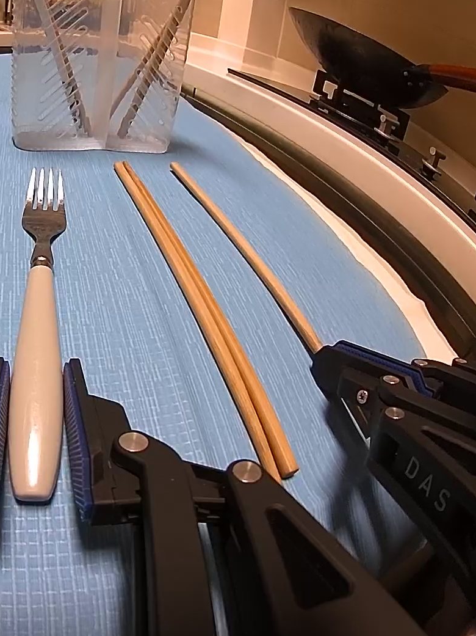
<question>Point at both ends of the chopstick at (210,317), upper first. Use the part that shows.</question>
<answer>(117,162) and (282,479)</answer>
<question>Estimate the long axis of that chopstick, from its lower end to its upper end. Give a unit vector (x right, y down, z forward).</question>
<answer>(-0.45, -0.73, 0.52)</answer>
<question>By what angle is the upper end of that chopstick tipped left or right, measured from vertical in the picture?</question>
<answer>Left by 28°</answer>
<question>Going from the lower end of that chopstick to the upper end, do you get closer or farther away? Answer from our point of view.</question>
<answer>Farther away</answer>
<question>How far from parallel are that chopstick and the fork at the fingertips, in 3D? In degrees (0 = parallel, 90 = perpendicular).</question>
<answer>8°</answer>
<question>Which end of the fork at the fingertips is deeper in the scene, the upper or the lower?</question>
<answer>Upper</answer>
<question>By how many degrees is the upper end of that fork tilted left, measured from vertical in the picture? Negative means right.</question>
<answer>-2</answer>
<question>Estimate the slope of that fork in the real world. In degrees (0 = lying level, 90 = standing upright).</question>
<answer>3°</answer>
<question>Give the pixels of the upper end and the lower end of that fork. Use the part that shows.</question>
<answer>(45,168) and (31,501)</answer>
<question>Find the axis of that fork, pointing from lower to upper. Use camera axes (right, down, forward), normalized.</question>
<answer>(-0.36, -0.70, 0.62)</answer>
